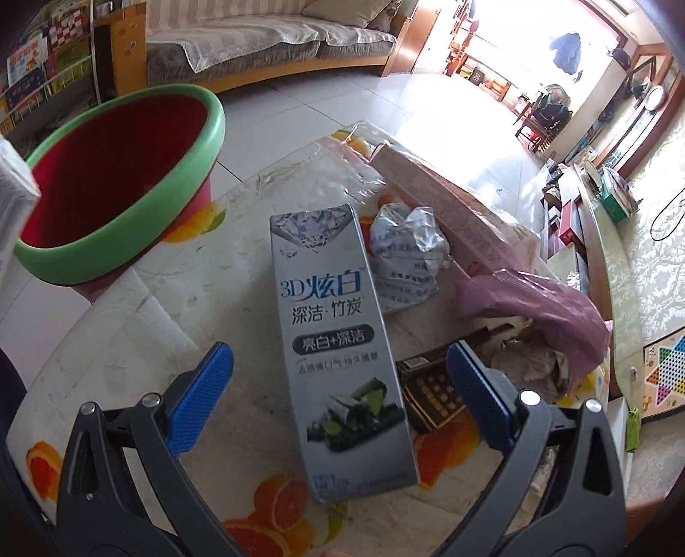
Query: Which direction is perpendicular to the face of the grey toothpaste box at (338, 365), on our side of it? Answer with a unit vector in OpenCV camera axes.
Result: [0.05, -0.45, -0.89]
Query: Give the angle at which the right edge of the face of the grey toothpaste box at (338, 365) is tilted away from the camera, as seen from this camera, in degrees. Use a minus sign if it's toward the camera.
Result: 2
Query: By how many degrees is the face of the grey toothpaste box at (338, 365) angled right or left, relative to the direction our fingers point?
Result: Right by 3 deg.
